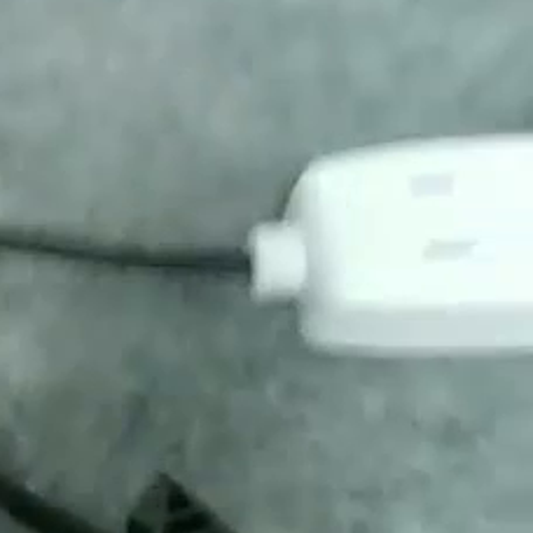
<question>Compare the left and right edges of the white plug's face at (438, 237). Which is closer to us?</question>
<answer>left</answer>
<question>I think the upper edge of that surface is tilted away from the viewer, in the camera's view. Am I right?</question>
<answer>yep</answer>
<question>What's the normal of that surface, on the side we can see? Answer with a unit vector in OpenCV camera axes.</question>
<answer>[0.14, -0.35, -0.93]</answer>
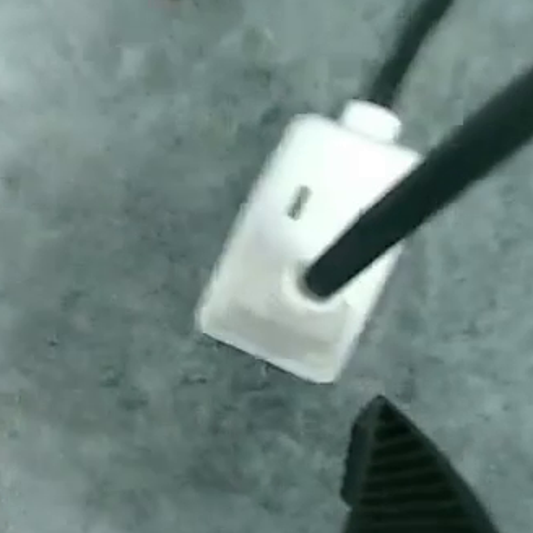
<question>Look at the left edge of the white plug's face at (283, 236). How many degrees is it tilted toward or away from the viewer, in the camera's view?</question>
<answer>away by 1 deg</answer>
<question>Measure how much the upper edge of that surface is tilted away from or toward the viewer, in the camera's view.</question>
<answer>away by 7 deg</answer>
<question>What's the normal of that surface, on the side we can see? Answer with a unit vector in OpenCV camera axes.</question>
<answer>[-0.05, -0.08, -1.00]</answer>
